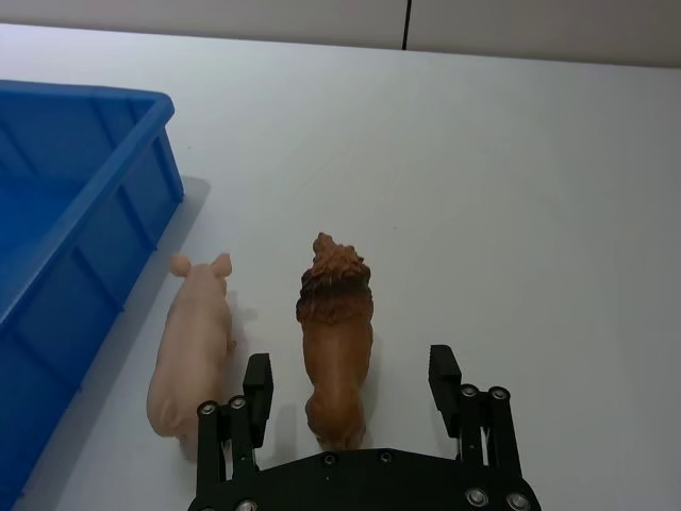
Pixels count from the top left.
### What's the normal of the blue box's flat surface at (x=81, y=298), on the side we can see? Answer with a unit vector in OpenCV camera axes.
x=0.99, y=0.15, z=0.00

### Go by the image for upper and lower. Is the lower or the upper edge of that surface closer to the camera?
Upper.

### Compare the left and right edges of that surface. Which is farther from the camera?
Right.

